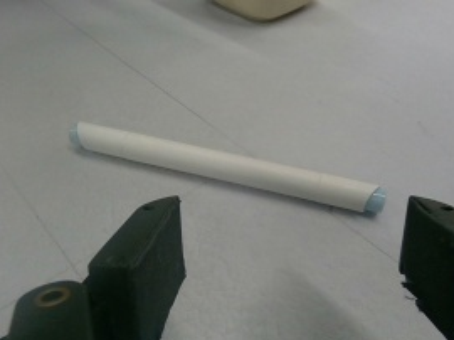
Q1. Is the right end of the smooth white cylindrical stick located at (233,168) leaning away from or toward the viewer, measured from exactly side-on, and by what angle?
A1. toward by 16°

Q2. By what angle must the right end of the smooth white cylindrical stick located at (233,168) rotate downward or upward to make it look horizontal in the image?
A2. turn it up by 12°

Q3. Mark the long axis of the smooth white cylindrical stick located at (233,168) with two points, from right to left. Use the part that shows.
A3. (384,200) and (70,133)

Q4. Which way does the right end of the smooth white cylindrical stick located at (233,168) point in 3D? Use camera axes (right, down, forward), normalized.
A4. [0.95, 0.20, -0.24]

